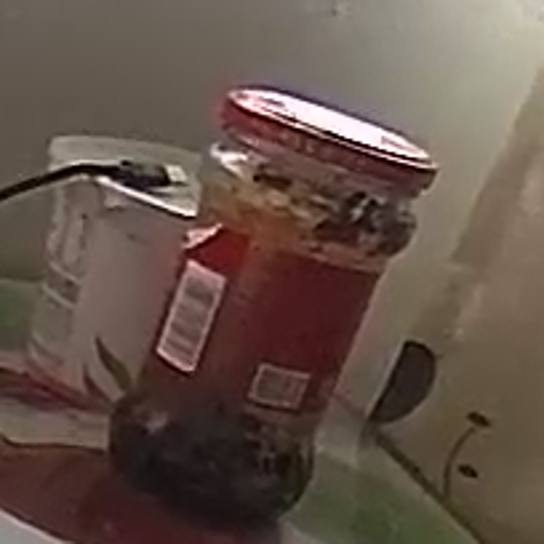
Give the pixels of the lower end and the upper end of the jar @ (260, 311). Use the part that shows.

(189, 516) and (332, 110)

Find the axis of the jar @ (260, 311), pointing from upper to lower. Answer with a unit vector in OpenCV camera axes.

x=-0.31, y=0.93, z=0.19

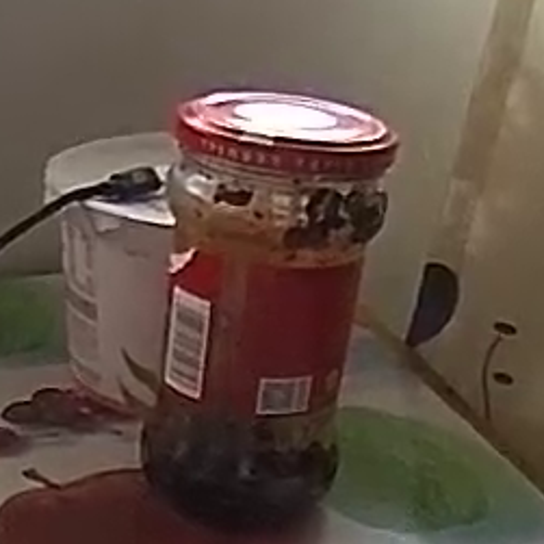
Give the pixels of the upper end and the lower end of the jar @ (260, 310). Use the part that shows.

(291, 95) and (232, 528)

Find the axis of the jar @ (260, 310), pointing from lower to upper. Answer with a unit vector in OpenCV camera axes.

x=0.12, y=-0.94, z=-0.33

